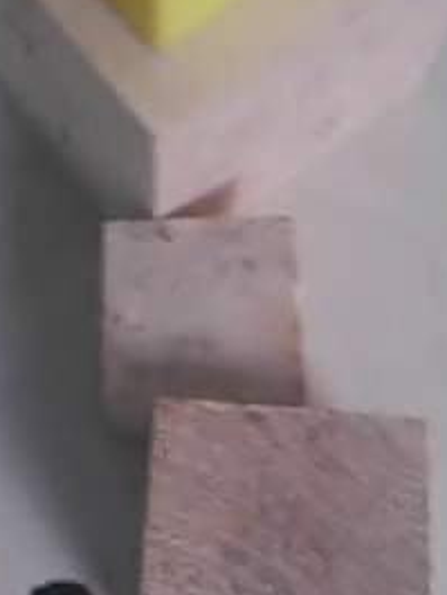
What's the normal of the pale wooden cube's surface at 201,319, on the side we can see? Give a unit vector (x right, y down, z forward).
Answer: x=0.04, y=-0.30, z=-0.95
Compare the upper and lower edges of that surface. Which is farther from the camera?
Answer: Upper.
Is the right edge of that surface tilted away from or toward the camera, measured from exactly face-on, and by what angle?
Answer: 2 degrees away.
